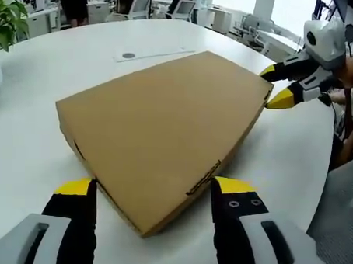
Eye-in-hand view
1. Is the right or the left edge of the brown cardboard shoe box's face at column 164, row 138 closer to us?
left
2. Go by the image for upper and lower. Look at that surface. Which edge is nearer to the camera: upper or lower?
lower
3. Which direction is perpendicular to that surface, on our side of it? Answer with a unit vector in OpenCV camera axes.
(0.18, -0.64, -0.74)
